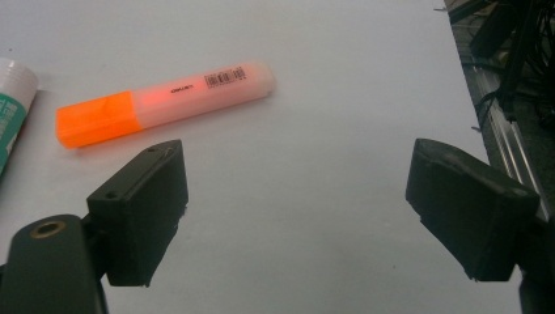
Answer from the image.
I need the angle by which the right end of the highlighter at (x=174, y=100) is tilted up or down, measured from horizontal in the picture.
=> 15° up
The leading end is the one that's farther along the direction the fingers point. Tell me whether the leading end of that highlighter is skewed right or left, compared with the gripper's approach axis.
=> right
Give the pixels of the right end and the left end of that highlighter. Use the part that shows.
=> (x=272, y=74) and (x=54, y=132)
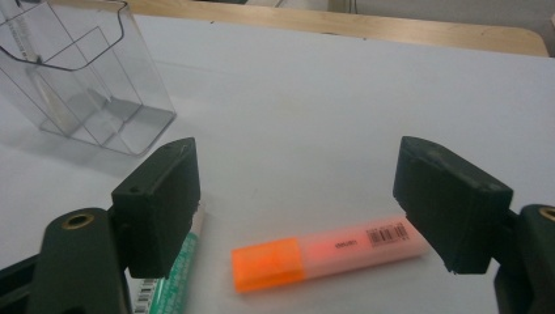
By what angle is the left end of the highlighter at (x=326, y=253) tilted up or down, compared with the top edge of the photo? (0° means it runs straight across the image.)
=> 13° down
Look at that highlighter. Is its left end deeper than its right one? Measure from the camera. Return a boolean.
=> false
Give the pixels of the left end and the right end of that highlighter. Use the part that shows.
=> (x=233, y=274) and (x=423, y=231)
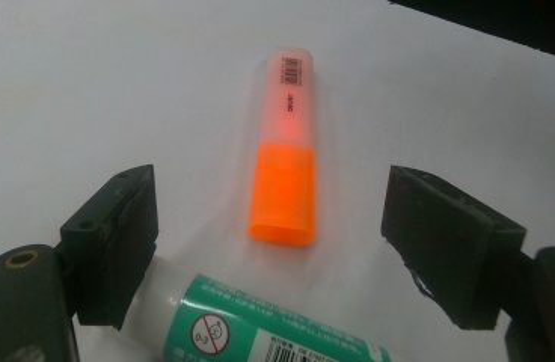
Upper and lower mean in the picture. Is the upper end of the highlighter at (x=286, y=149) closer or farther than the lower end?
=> farther
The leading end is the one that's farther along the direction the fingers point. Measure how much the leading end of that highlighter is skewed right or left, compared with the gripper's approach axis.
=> 9° right
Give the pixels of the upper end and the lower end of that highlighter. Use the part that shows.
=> (x=292, y=48) and (x=280, y=244)
